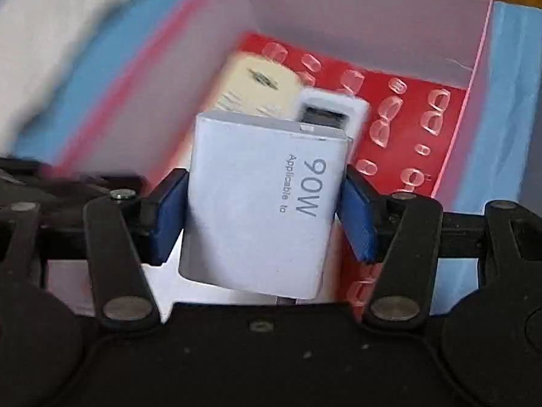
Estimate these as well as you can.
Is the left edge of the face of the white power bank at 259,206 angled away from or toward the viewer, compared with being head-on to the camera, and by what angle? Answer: 6° away from the viewer
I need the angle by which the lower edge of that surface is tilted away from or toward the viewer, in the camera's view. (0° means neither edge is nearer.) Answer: 13° away from the viewer
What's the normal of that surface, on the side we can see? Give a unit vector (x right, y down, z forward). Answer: (-0.08, 0.22, -0.97)
